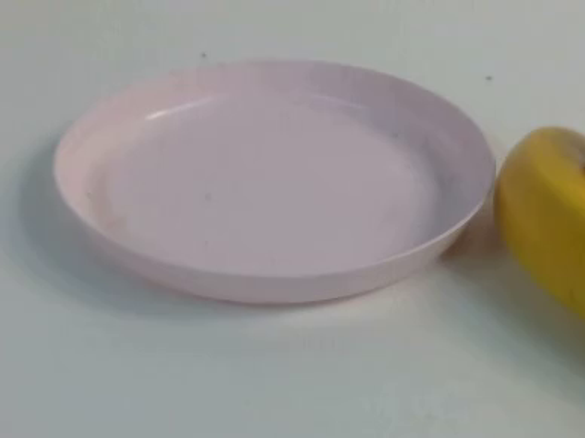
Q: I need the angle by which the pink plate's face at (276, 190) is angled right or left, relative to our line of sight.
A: Left by 1°.
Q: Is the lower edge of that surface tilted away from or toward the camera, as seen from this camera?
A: Toward.
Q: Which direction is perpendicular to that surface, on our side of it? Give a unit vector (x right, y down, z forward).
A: (0.00, -0.83, -0.56)
